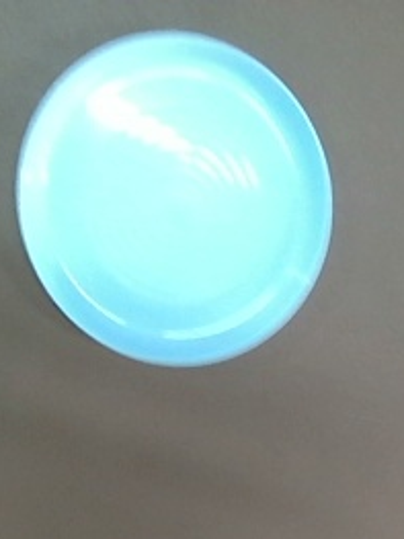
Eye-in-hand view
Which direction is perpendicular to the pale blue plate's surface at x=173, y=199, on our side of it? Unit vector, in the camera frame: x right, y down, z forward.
x=0.12, y=0.11, z=-0.99
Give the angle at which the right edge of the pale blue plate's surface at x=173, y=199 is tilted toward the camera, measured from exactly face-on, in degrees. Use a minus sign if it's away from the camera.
-5
